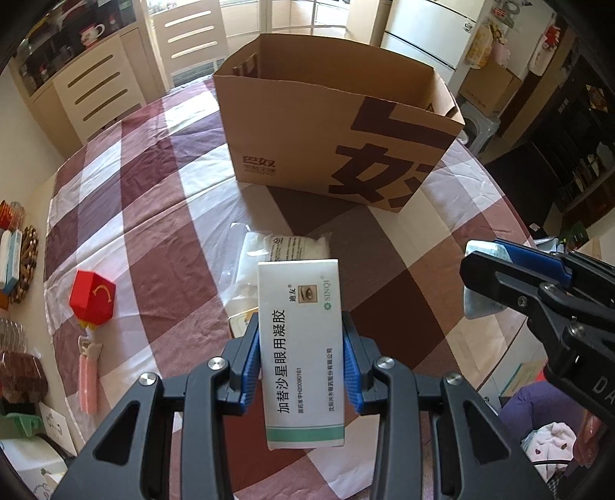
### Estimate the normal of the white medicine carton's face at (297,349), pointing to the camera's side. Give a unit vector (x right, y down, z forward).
(0.02, -0.26, -0.97)

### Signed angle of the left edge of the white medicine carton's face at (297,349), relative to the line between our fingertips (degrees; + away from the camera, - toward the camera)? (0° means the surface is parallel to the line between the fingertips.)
1

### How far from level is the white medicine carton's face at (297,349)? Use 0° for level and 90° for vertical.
8 deg

